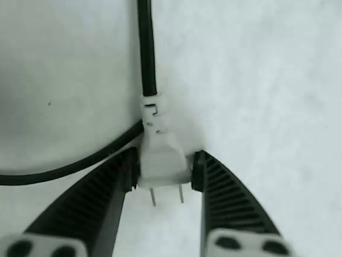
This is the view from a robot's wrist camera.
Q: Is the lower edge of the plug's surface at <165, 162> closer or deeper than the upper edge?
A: deeper
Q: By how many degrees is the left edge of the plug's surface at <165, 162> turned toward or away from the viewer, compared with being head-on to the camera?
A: 2° toward
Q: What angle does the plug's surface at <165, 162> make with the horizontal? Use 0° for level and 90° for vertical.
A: 3°
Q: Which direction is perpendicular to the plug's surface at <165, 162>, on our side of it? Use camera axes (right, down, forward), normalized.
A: (0.05, 0.38, -0.92)
